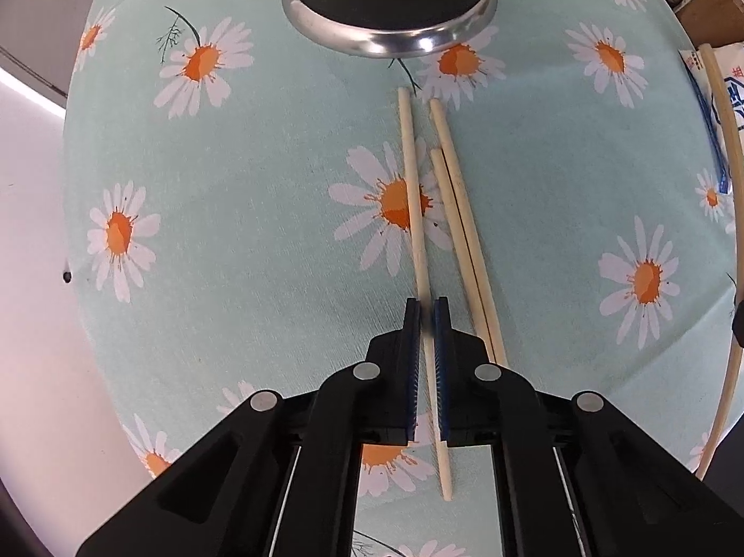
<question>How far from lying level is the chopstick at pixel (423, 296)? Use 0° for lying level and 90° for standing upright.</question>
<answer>0 deg</answer>
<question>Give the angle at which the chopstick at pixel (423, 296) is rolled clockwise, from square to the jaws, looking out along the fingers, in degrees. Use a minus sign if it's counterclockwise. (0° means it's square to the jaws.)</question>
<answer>-6</answer>
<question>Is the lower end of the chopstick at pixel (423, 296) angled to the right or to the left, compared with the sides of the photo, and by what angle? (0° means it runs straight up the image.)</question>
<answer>6 deg to the right</answer>
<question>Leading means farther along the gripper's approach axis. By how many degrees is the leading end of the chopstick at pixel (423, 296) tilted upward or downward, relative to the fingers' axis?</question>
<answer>69 deg upward</answer>
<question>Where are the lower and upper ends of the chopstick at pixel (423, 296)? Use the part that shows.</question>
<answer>(446, 501) and (403, 87)</answer>
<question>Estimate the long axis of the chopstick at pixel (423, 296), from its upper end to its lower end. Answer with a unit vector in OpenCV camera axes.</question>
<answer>[0.10, 0.99, 0.05]</answer>
